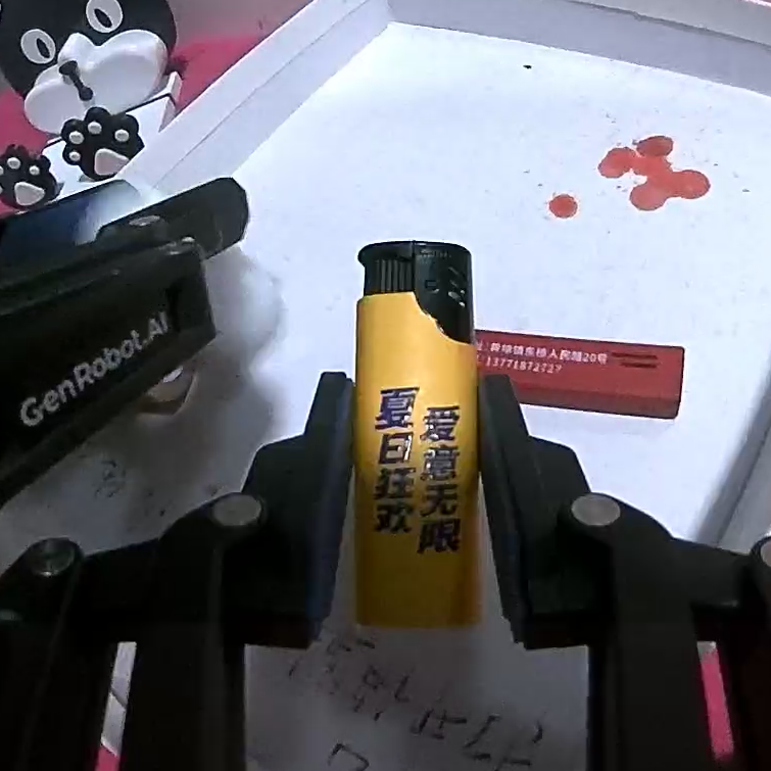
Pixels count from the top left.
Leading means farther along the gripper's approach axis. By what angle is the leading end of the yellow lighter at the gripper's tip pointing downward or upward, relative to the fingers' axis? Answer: Upward by 50 degrees.
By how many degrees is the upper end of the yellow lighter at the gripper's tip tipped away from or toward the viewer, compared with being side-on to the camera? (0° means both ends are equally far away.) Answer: Away from the viewer by 7 degrees.
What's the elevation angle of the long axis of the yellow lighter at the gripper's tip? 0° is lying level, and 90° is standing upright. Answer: 17 degrees.
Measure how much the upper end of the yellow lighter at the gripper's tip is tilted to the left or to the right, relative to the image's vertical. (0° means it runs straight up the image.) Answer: To the left by 1 degree.
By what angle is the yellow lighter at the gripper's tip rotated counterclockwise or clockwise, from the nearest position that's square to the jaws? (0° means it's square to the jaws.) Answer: Counterclockwise by 1 degree.
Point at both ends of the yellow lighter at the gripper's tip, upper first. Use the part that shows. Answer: (x=412, y=241) and (x=419, y=627)
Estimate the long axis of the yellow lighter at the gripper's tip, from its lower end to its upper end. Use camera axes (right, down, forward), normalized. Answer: x=0.00, y=-0.98, z=0.18
